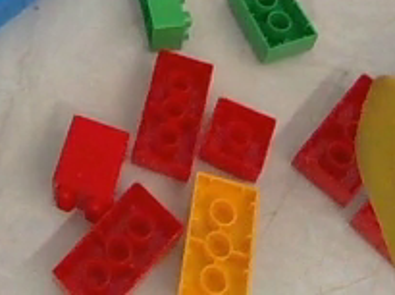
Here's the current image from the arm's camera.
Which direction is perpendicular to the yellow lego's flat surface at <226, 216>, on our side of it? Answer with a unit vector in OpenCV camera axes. [0.14, -0.30, -0.94]
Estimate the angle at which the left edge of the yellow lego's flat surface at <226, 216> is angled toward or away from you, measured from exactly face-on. toward by 10 degrees
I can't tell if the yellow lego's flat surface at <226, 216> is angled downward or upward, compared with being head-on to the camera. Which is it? up
